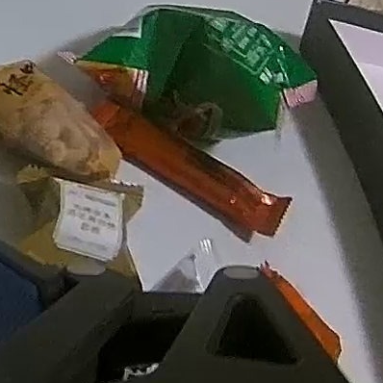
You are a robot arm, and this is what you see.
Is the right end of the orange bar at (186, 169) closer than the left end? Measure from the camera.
yes
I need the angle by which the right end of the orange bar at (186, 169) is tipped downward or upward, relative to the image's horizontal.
33° down
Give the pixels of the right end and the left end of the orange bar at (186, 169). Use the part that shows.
(277, 231) and (92, 109)
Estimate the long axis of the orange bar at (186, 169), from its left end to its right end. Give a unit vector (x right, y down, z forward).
[0.84, 0.53, -0.14]
